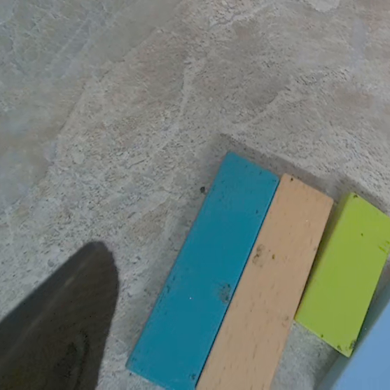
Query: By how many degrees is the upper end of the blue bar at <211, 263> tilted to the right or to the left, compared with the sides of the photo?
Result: to the right by 24°
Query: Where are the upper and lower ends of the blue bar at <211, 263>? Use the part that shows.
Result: <256, 163> and <155, 386>
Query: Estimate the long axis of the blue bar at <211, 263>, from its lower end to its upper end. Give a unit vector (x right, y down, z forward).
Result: x=0.46, y=-0.89, z=0.07
